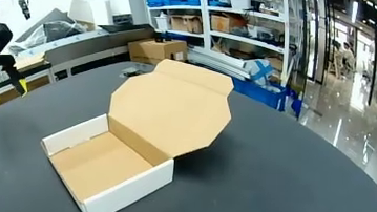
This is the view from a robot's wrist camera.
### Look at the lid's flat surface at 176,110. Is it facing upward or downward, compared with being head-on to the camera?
Up

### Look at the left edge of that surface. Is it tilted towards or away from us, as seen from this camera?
Away

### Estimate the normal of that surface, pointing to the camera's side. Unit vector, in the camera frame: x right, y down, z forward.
(-0.26, -0.69, -0.67)

